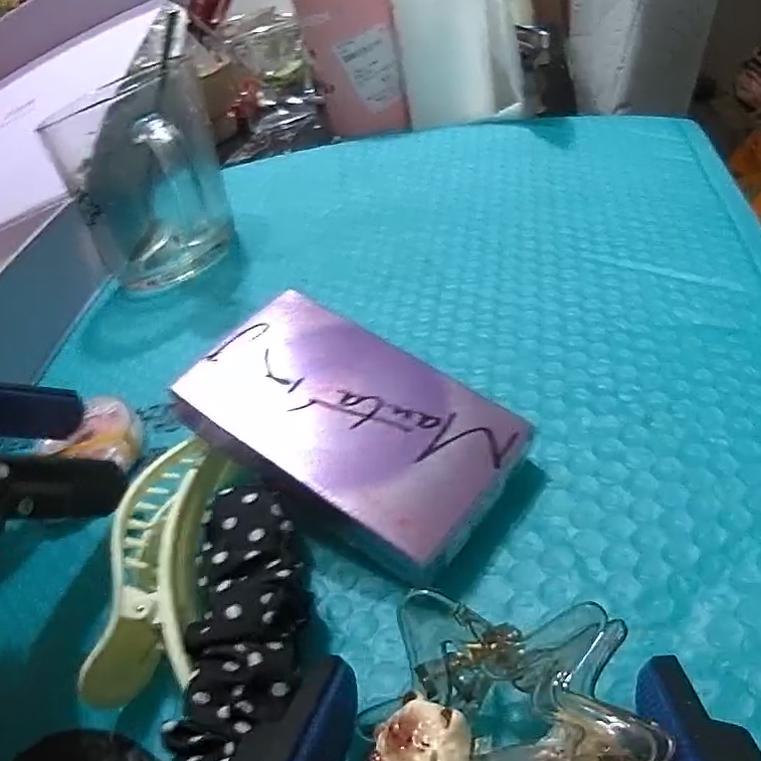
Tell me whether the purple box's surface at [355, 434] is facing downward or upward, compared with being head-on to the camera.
Up
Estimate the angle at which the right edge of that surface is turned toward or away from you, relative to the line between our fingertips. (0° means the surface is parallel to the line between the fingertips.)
Away by 7°
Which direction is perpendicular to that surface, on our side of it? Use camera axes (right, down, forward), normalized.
[-0.03, -0.64, -0.77]
